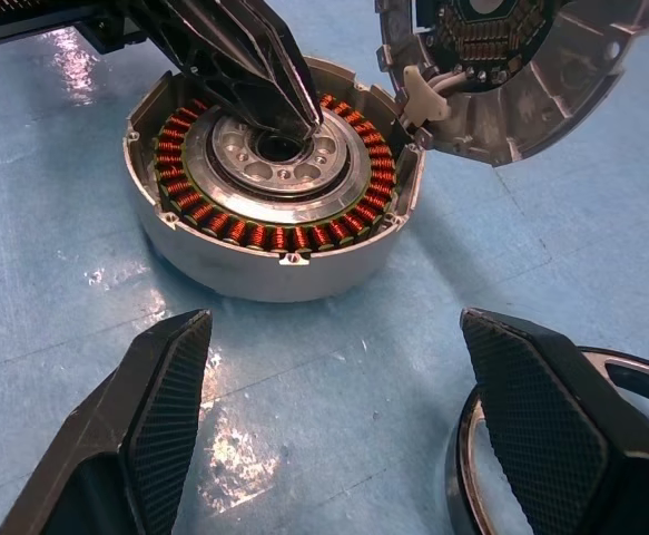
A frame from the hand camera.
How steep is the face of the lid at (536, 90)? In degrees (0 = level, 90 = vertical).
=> 88 degrees
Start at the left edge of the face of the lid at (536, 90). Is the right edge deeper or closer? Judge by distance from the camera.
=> closer
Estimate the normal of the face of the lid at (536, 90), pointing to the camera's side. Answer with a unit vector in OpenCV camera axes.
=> x=-0.93, y=0.17, z=-0.32
